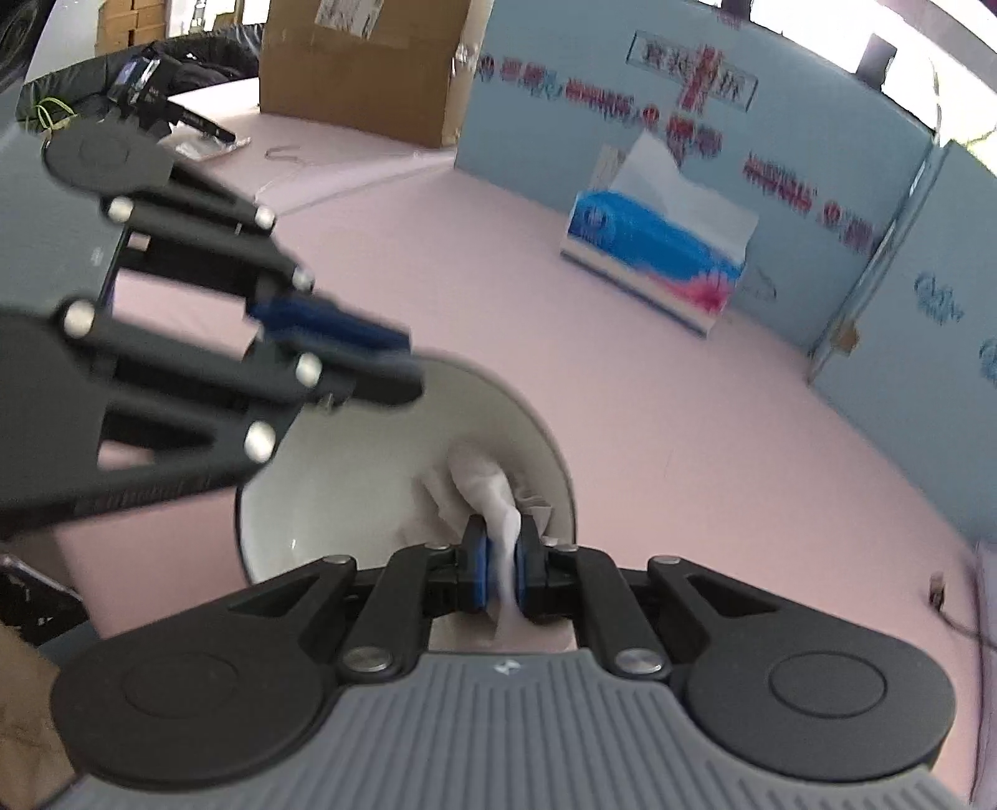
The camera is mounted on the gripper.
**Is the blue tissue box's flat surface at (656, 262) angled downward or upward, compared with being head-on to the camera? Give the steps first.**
Normal (right, down, forward): (-0.54, 0.48, -0.69)
Result: Downward

